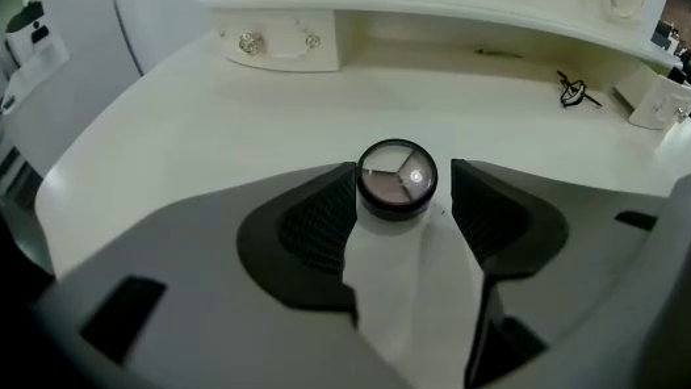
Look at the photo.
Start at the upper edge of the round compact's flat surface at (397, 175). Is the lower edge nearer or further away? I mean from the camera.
nearer
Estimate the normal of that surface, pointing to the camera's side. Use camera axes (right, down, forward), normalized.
(-0.11, -0.36, -0.92)
